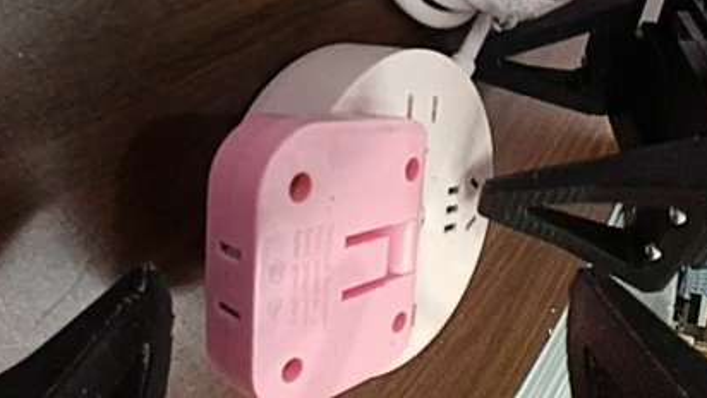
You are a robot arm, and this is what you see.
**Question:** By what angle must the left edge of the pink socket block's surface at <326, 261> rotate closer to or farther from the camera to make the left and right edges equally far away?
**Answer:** Turn it 48° farther from the camera

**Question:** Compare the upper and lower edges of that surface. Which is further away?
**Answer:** Lower

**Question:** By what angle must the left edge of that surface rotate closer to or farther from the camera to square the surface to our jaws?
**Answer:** Turn it 49° farther from the camera

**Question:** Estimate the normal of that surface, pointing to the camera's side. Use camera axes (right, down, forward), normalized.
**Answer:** x=0.74, y=0.20, z=-0.64

